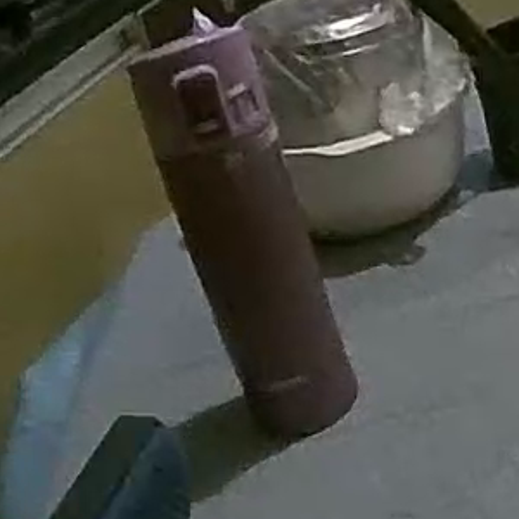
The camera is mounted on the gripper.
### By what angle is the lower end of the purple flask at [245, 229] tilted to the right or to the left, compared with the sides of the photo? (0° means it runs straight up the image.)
19 deg right

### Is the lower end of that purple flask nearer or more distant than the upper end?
more distant

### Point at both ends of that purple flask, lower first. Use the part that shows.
[318, 428] and [180, 27]

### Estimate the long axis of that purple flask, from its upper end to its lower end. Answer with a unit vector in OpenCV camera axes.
[0.29, 0.83, 0.47]

